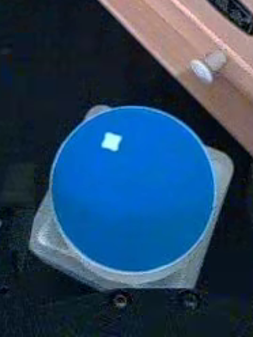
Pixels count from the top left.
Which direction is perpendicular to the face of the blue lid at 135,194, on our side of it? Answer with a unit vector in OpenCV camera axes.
[-0.02, -0.30, -0.95]

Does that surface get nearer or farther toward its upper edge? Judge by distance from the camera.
Farther.

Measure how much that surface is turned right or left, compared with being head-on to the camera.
0°.

